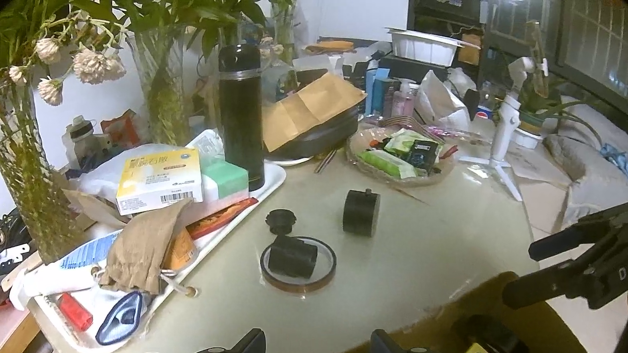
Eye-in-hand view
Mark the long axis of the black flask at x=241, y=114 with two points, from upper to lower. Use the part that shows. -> x=235, y=39 and x=250, y=191
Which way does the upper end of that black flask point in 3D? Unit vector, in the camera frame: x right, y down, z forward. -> (0.00, -0.89, -0.46)
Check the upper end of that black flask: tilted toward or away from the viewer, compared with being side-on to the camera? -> toward
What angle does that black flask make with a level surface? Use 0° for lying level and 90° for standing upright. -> 88 deg
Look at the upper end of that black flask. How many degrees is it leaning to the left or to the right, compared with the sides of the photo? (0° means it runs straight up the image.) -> 6 deg left
